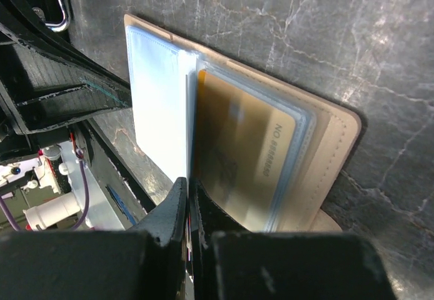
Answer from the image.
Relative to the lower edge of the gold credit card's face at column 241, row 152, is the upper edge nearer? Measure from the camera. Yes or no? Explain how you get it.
Normal (right, down, forward): (-0.76, 0.31, -0.58)
Result: Yes
